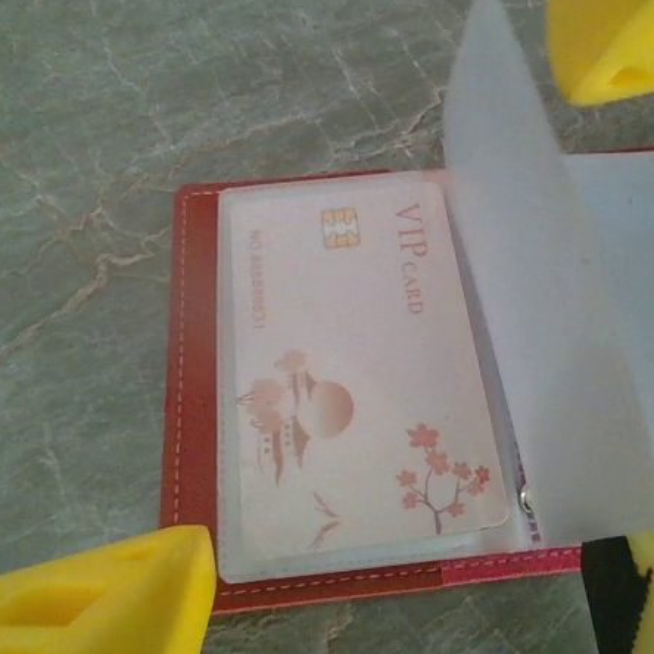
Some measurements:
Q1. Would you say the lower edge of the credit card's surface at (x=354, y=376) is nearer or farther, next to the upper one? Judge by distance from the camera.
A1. Nearer

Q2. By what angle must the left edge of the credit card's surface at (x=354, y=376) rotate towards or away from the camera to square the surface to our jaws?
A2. Turn it away from the camera by 1 degree

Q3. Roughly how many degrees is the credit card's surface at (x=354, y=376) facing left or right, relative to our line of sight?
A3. Left by 4 degrees

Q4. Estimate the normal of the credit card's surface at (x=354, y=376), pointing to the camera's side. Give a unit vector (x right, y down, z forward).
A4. (-0.10, -0.40, -0.91)

